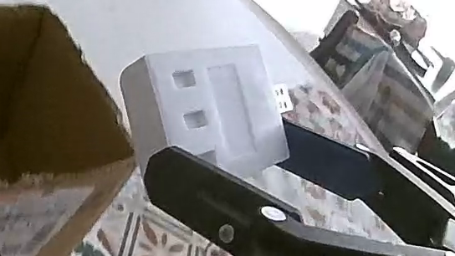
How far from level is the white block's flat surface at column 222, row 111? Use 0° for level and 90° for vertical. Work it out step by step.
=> Normal (right, down, forward): x=0.77, y=-0.23, z=-0.60
Up: x=0.50, y=-0.67, z=-0.55
Result: 30°
